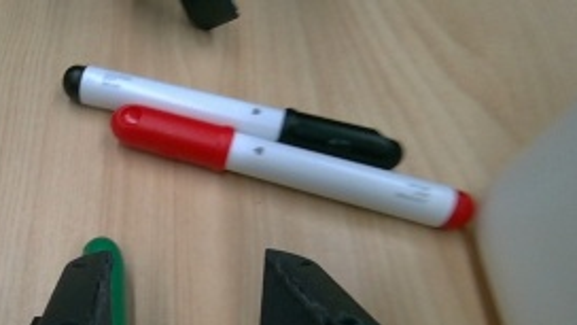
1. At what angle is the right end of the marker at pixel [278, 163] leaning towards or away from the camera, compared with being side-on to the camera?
7 deg away.
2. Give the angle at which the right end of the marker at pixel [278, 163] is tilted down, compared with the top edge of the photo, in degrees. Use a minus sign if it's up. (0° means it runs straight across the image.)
15
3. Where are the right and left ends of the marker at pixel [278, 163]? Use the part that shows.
[472, 215] and [111, 119]
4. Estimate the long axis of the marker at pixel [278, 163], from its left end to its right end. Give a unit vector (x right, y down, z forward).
(0.95, 0.28, 0.13)
